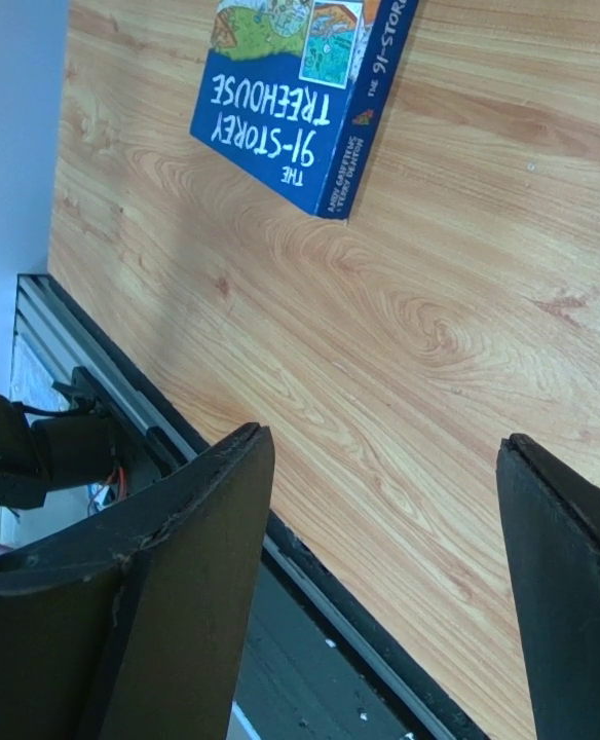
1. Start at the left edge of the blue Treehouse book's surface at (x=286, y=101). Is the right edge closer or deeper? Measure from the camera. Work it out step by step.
Normal (right, down, forward): (-0.78, 0.10, -0.62)
Result: closer
